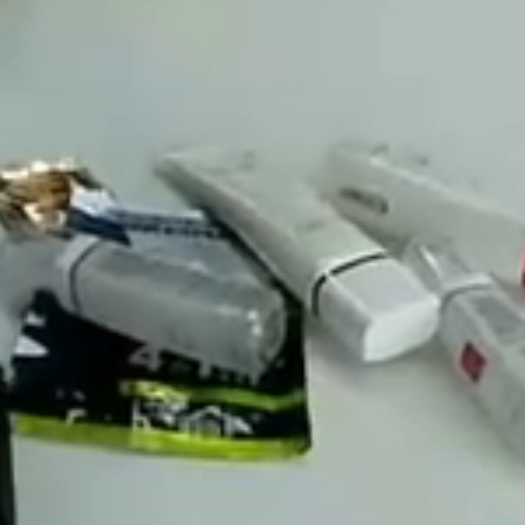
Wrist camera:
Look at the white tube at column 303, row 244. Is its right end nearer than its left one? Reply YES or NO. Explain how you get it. Ends: right column 424, row 346; left column 186, row 136
Axis, left to right (right, down, forward): [0.48, 0.49, -0.73]
Result: YES
